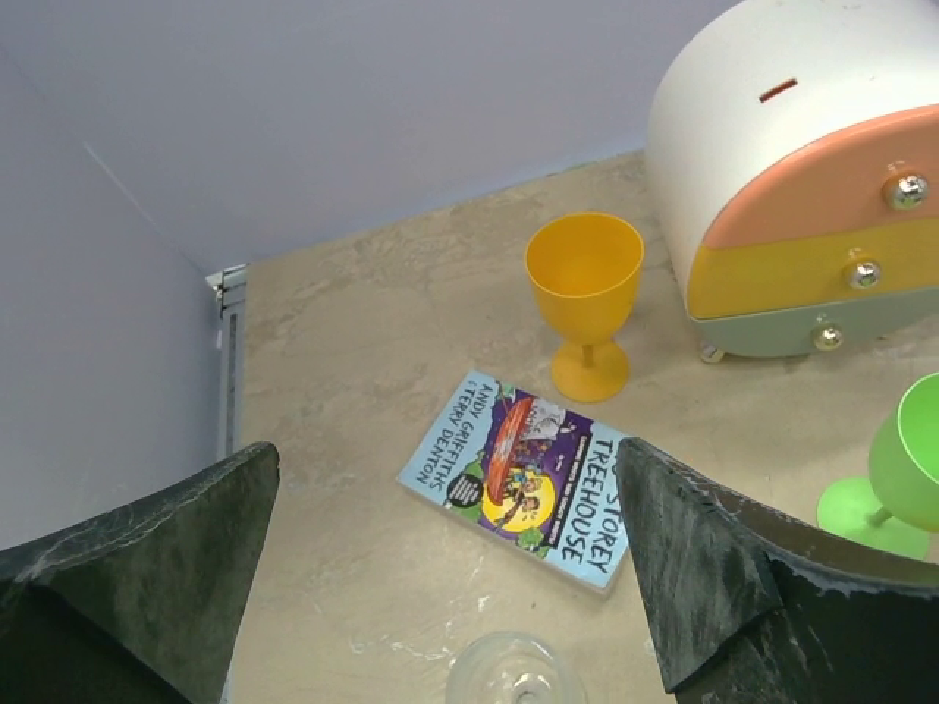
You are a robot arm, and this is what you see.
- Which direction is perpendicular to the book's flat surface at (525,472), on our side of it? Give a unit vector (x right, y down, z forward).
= x=-0.18, y=-0.58, z=-0.80
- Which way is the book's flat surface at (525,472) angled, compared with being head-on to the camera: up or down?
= up
